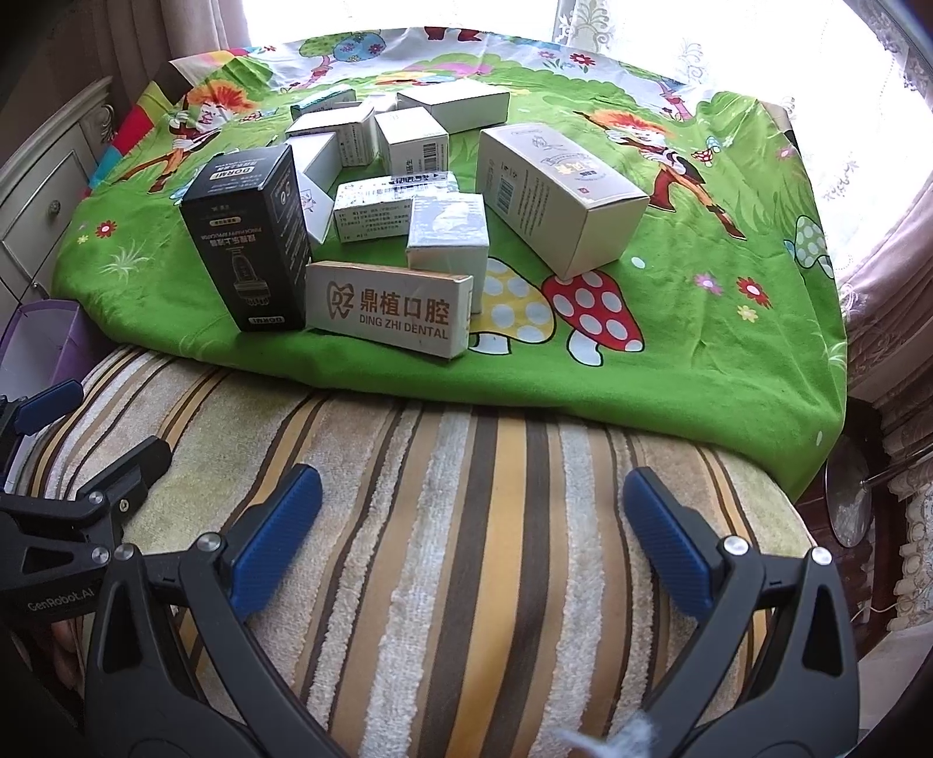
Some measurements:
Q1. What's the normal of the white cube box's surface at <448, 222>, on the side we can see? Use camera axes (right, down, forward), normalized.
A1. x=0.04, y=-0.45, z=-0.89

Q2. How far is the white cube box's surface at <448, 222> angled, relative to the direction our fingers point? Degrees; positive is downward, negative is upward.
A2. -44

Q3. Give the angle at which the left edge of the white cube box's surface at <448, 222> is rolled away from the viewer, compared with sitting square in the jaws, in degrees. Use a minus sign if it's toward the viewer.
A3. -3

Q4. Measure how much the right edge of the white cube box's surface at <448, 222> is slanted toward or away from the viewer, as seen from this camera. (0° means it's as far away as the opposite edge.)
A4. 0 deg

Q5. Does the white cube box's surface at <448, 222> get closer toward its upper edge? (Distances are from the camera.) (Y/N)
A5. N

